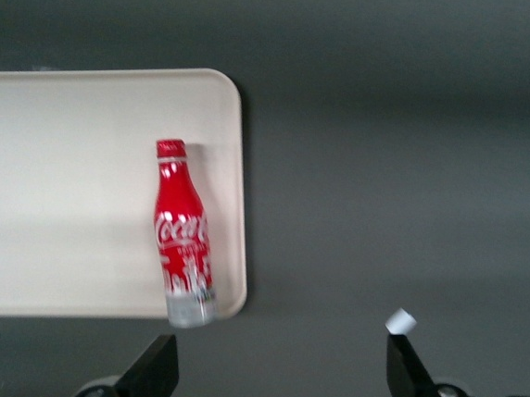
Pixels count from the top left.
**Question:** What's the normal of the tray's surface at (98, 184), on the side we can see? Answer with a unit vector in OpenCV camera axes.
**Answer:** (-0.12, 0.10, -0.99)

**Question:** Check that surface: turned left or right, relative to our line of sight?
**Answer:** Left

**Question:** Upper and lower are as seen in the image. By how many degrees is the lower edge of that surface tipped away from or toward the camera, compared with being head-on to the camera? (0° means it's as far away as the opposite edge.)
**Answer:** 5° away from the camera

